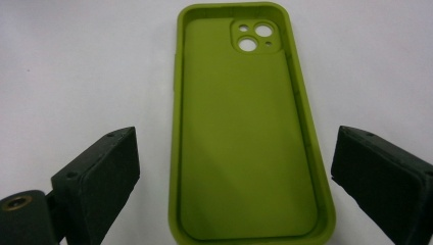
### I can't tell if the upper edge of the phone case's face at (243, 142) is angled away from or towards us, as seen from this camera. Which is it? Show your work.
Normal (right, down, forward): (0.00, -0.41, -0.91)
Result: away

